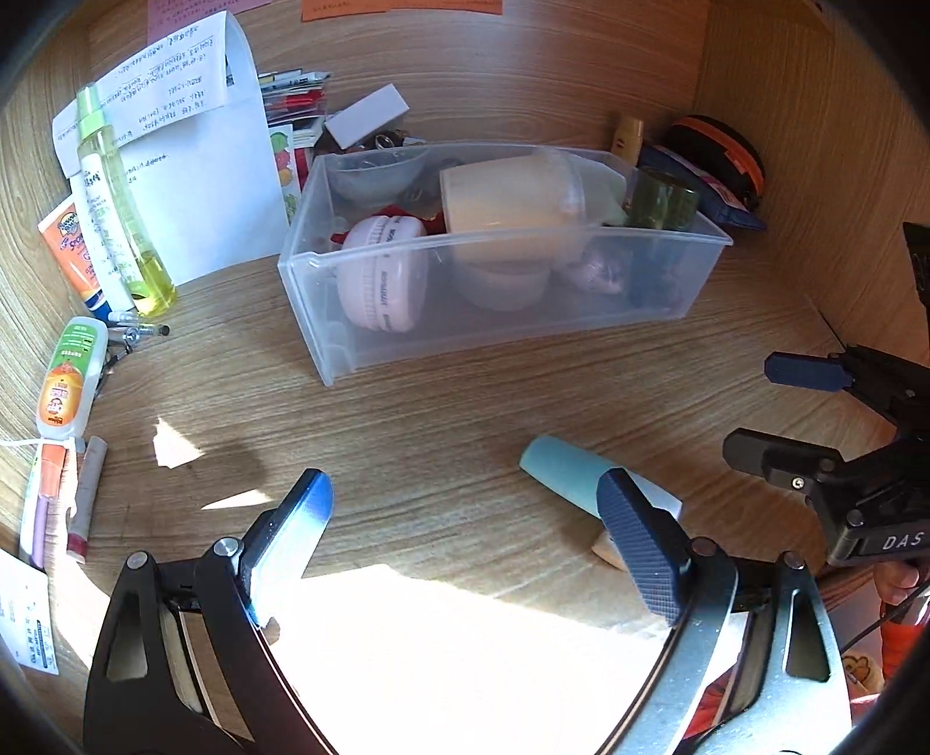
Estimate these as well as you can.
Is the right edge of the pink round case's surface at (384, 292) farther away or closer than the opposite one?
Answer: Farther away.
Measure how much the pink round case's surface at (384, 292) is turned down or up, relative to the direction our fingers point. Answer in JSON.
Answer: {"direction": "down", "degrees": 40}
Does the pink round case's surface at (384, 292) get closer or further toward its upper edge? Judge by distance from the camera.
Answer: Closer.
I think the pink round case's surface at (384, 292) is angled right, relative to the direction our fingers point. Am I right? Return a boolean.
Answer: True
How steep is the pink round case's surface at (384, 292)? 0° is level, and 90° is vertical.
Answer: 86 degrees.
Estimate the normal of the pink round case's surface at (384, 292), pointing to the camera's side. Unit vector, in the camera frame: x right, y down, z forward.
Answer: x=0.26, y=0.80, z=-0.54
